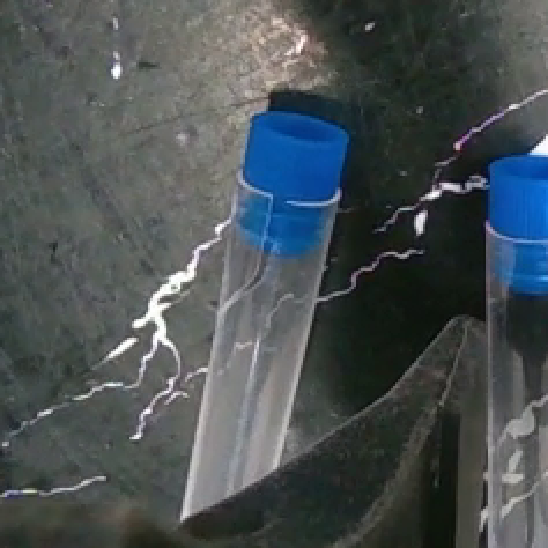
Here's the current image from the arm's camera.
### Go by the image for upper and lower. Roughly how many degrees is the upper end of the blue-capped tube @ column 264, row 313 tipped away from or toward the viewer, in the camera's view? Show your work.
Ends: upper column 304, row 116; lower column 224, row 521
Axis, lower to upper (right, down, forward): [0.16, -0.86, -0.49]
Result: Toward the viewer by 33°.

